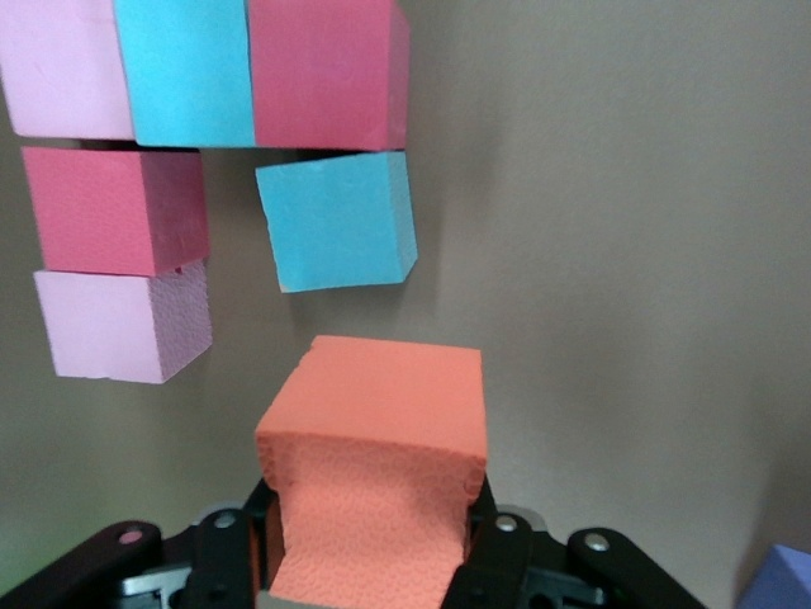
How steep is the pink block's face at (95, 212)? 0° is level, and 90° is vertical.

2°

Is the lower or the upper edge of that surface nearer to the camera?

upper

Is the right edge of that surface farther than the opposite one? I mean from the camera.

no

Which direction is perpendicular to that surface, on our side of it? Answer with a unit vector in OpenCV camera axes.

[-0.11, 0.31, -0.95]

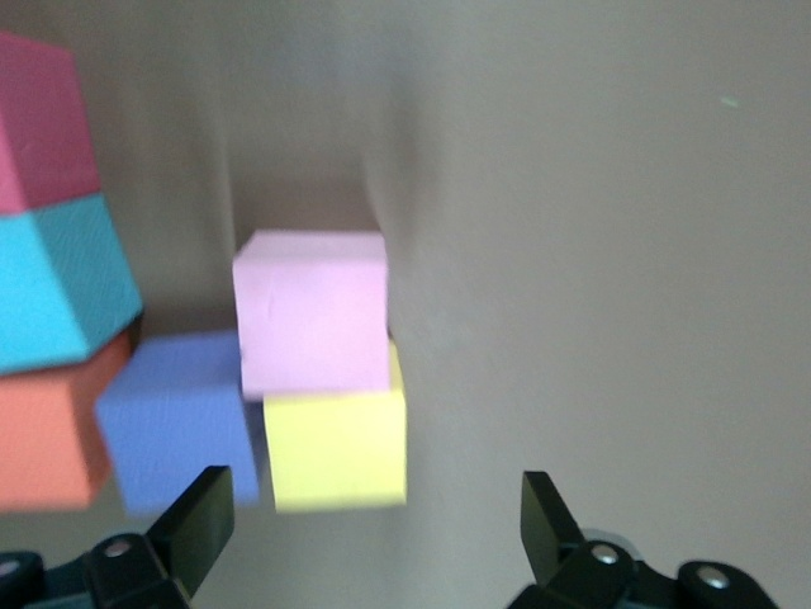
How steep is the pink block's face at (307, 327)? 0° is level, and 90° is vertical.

1°

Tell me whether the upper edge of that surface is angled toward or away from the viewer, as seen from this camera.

toward

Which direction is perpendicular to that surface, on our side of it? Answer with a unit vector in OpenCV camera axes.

[0.10, 0.33, -0.94]

